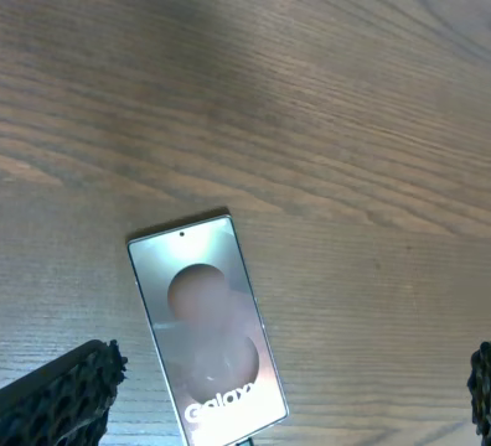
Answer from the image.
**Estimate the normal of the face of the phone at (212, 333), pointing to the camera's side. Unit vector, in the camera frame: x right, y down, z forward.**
(0.26, -0.06, -0.96)

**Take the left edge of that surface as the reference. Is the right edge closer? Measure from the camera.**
no

